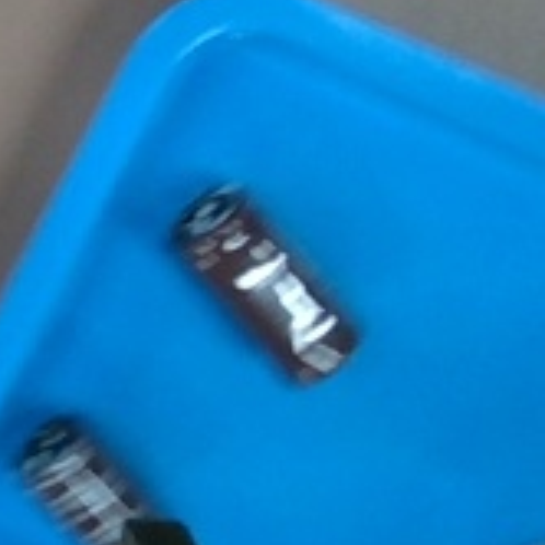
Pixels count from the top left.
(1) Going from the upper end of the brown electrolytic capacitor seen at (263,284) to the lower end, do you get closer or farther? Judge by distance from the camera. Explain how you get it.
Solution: Ends: lower (338,369); upper (192,203)
Axis, upper to lower (right, down, forward): x=0.62, y=0.74, z=0.27
Result: Farther
